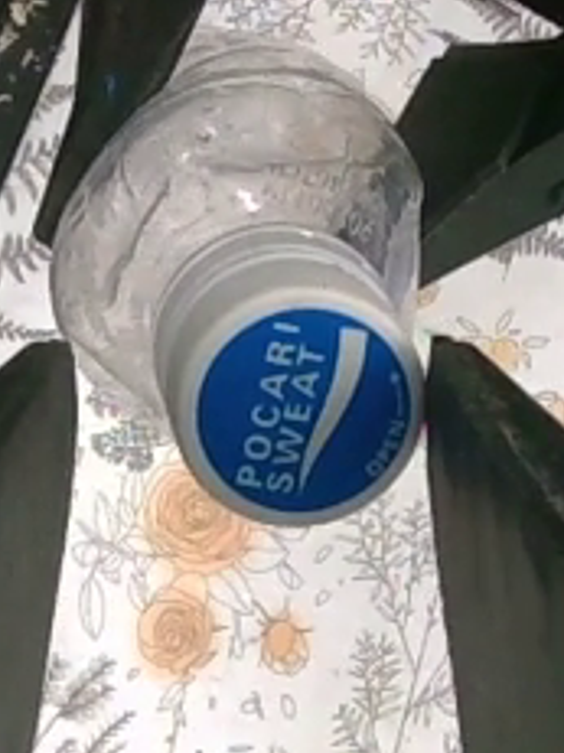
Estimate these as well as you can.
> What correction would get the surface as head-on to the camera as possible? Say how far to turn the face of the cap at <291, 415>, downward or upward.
Turn it 21 degrees up
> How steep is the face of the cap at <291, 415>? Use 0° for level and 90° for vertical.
19 degrees
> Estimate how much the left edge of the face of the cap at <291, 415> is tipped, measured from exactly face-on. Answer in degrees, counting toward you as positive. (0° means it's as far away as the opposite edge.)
8
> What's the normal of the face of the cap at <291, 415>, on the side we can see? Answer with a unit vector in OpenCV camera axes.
x=0.12, y=0.34, z=-0.93
